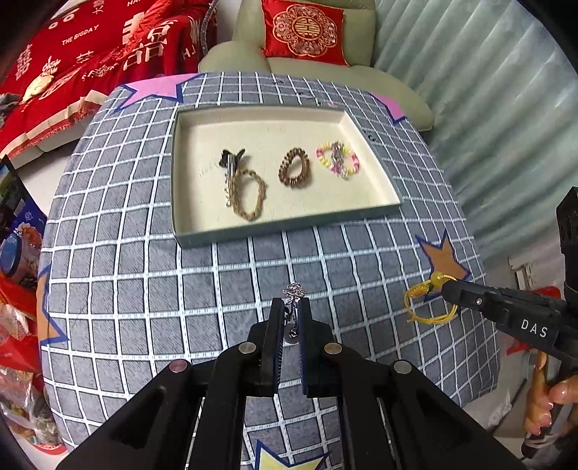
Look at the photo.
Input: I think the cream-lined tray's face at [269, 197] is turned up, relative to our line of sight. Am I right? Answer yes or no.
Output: Yes
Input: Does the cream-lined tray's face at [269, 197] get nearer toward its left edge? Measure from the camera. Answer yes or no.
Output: Yes
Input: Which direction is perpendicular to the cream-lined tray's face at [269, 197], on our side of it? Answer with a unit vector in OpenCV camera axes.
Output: (0.23, -0.43, -0.87)
